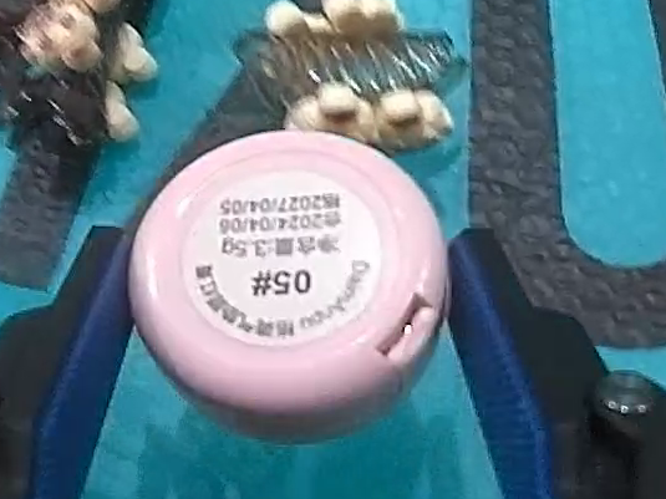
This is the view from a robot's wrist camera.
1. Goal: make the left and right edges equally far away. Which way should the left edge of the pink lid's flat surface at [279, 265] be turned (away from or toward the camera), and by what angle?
turn it toward the camera by 6 degrees
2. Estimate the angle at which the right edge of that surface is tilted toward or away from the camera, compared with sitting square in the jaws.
toward by 6 degrees
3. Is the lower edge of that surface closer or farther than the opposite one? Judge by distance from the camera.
closer
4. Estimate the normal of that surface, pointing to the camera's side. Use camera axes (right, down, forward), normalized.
x=-0.05, y=-0.38, z=-0.93
